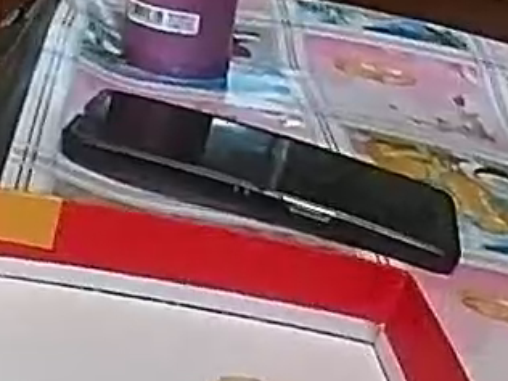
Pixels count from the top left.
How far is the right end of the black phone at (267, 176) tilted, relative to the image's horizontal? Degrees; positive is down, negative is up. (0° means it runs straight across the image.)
17
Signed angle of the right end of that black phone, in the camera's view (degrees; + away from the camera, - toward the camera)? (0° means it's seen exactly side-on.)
-2
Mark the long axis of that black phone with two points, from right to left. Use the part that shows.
(464, 243) and (65, 124)
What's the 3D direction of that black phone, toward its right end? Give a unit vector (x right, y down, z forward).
(0.96, 0.27, -0.04)
